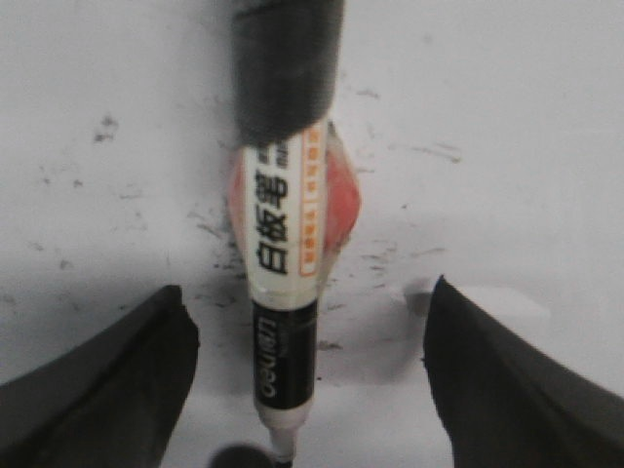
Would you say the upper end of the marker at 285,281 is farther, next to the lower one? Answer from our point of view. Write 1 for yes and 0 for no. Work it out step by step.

Ends: upper 286,117; lower 285,466
Axis, lower to upper (right, down, forward): [0.03, -0.88, -0.48]
Result: 0

